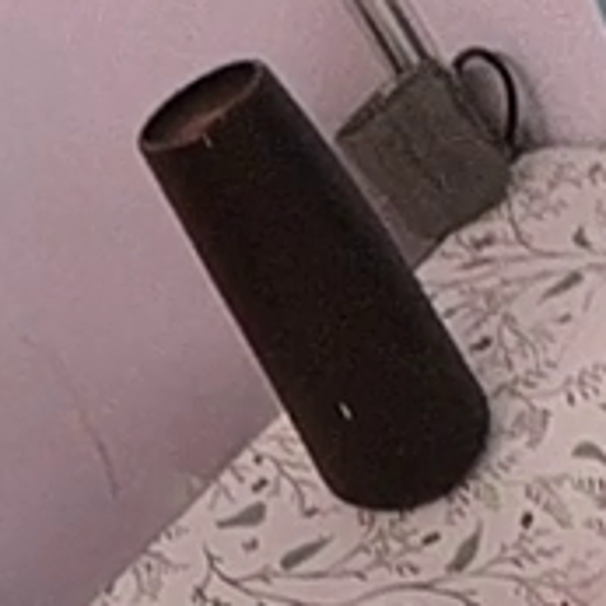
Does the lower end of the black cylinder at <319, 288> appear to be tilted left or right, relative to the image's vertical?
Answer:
Right
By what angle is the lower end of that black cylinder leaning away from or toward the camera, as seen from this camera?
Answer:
24° away
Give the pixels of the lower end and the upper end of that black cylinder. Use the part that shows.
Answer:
<438, 497> and <184, 90>
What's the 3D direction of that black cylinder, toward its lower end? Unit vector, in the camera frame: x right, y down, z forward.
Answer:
(0.49, 0.77, 0.40)
